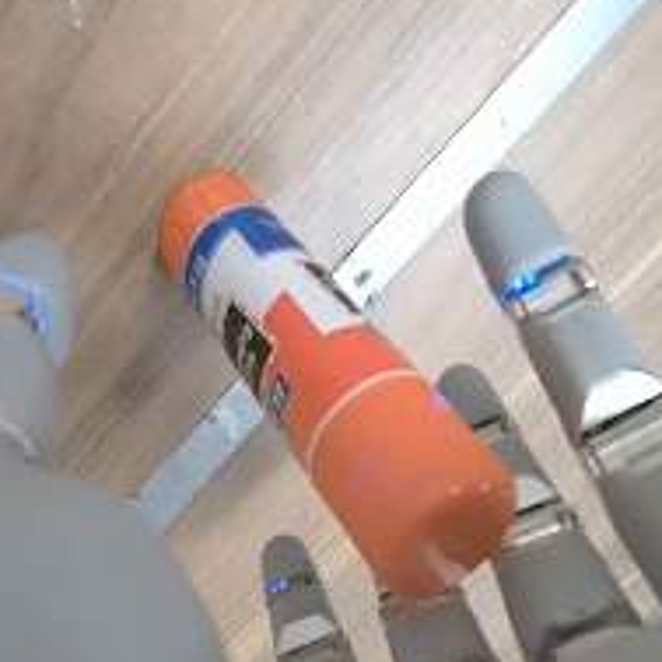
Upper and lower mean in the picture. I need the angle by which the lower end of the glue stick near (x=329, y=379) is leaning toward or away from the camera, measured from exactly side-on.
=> 48° toward the camera
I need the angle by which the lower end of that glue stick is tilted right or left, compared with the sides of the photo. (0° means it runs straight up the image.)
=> 37° right
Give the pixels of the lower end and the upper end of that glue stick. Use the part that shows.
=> (x=470, y=569) and (x=185, y=186)
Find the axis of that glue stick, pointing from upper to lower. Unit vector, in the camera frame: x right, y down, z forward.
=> [0.46, 0.52, -0.72]
